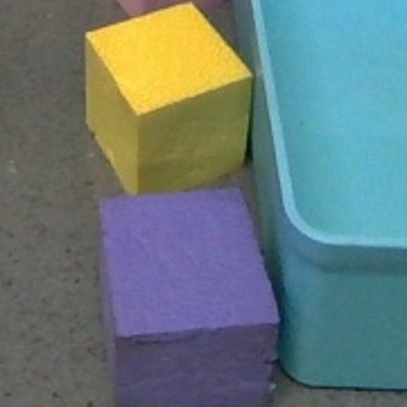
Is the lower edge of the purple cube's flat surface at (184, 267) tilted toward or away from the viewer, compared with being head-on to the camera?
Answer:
toward
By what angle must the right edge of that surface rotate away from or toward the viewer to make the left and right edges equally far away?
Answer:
turn it toward the viewer by 4°
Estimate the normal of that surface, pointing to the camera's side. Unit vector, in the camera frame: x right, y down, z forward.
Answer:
(0.07, -0.63, -0.78)
